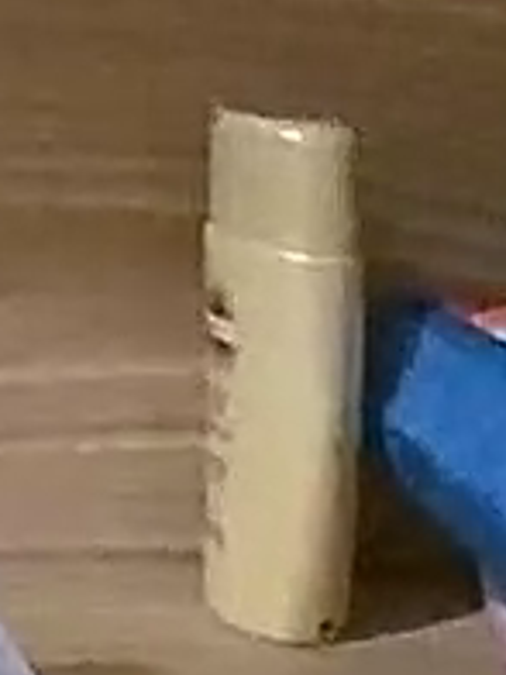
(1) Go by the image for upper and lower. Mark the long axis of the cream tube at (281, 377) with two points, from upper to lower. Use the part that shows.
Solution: (277, 114) and (275, 641)
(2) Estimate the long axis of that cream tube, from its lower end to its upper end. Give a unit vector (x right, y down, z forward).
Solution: [0.05, -0.98, -0.21]
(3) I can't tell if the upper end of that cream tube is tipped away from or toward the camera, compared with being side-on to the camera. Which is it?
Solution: toward
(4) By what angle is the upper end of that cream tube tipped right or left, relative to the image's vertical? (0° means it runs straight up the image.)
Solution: 0 deg
